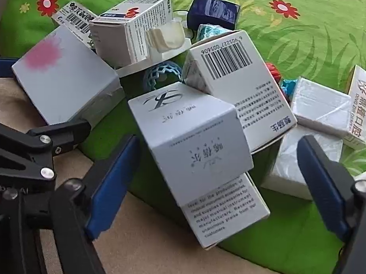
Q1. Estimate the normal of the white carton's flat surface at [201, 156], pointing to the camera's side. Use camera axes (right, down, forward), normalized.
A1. x=0.31, y=0.27, z=-0.91

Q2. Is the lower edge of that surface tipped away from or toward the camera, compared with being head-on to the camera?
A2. Away from the camera.

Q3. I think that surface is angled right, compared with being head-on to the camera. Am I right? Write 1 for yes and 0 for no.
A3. 1

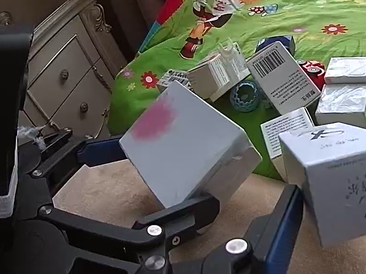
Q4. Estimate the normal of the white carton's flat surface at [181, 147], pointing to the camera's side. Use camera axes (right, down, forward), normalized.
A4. x=-0.53, y=-0.52, z=-0.67

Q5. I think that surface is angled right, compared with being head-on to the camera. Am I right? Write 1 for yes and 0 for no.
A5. 0

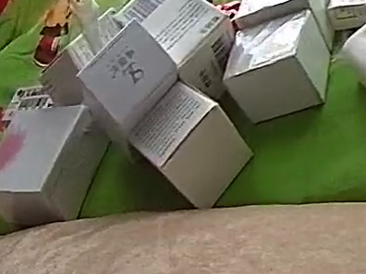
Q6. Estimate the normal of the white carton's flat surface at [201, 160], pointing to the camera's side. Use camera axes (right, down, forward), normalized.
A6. x=0.45, y=0.32, z=-0.83

